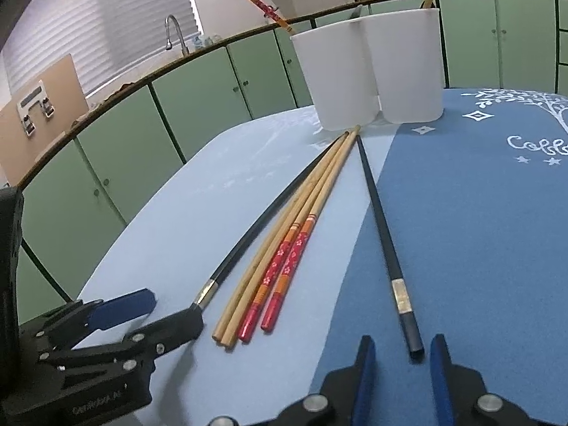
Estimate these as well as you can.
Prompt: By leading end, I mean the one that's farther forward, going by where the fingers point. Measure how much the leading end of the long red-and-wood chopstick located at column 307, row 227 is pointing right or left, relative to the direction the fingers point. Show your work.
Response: Ends: upper column 359, row 126; lower column 265, row 331
Axis, lower to upper (right, down, forward): (0.36, -0.63, 0.68)
Fingers: (0.37, -0.08, 0.93)
Result: Right by 7 degrees.

